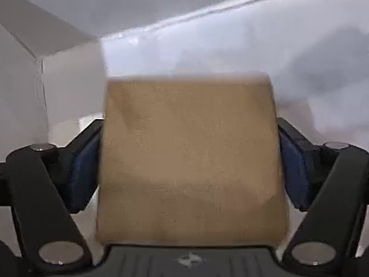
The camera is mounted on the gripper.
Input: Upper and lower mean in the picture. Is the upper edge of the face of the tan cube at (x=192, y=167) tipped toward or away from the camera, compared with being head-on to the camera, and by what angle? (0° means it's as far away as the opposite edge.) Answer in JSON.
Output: {"direction": "away", "degrees": 19}
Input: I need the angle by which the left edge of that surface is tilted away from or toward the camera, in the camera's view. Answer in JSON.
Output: {"direction": "away", "degrees": 1}
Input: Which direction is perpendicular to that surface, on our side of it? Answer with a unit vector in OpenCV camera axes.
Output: [-0.04, -0.39, -0.92]
